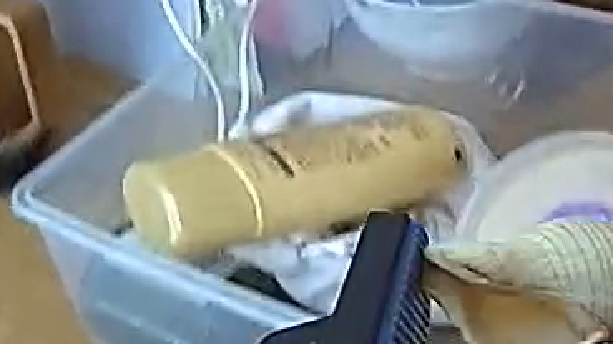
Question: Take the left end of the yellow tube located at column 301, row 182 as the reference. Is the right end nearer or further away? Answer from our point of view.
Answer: further away

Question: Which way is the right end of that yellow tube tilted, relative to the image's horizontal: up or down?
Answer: up

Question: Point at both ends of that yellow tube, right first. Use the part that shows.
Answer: column 476, row 137 and column 127, row 224

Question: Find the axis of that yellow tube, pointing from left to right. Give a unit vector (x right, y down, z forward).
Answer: x=0.86, y=-0.21, z=0.46

